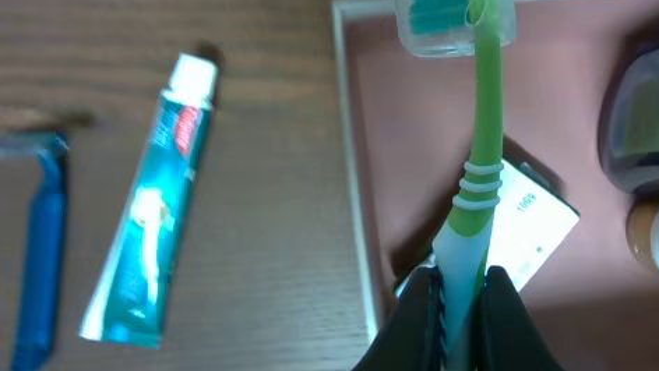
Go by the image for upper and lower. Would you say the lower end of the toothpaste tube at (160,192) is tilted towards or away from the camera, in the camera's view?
Away.
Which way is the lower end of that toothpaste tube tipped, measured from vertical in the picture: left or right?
Left.
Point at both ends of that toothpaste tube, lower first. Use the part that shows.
(113,345) and (201,58)
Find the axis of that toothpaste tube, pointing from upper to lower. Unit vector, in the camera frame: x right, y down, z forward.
[-0.26, 0.95, 0.15]
